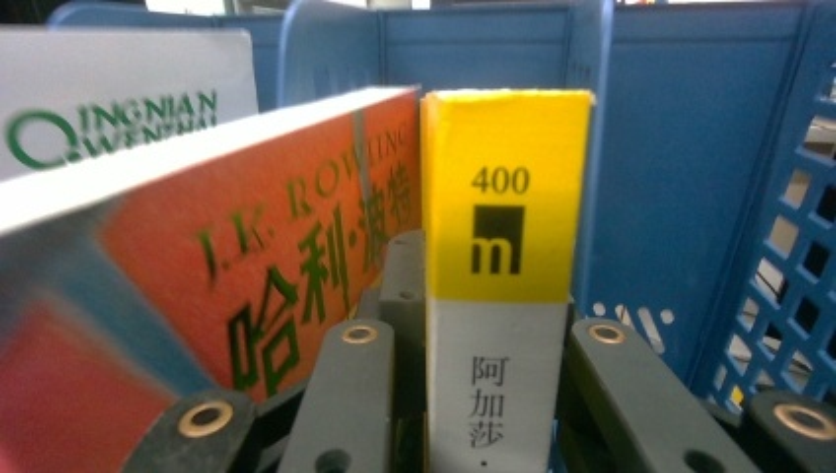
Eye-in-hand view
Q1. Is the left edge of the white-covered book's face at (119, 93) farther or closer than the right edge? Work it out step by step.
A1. Normal (right, down, forward): (0.89, 0.12, -0.44)
Result: Closer.

